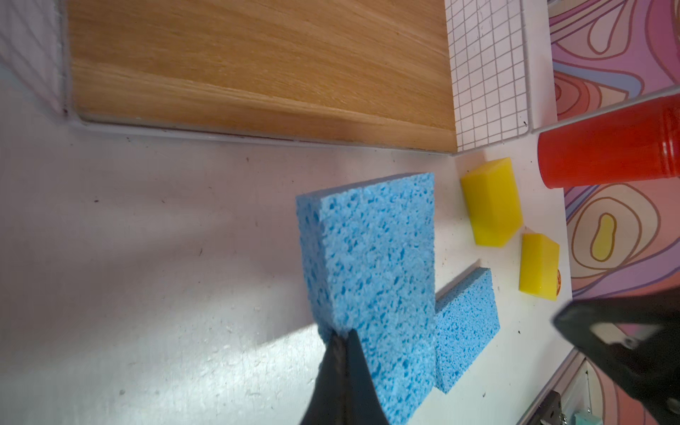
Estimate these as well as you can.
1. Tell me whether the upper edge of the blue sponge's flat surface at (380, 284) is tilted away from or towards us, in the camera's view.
Towards.
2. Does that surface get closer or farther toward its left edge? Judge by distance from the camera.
Closer.
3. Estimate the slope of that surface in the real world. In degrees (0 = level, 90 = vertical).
9°.
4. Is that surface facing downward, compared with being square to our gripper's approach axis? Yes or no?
No.
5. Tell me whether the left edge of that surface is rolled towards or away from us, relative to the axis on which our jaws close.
Towards.
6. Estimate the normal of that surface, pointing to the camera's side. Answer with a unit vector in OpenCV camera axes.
x=0.61, y=0.10, z=-0.78
